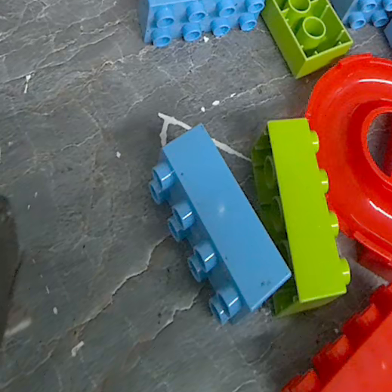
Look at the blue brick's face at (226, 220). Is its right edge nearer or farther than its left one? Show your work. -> Normal (right, down, forward): [0.14, -0.29, -0.95]
Result: Farther
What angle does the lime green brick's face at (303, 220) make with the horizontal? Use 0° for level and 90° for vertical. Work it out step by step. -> Normal (right, down, forward): [0.17, -0.30, -0.94]
Up: [0.15, -0.29, -0.95]
Result: 1 degree
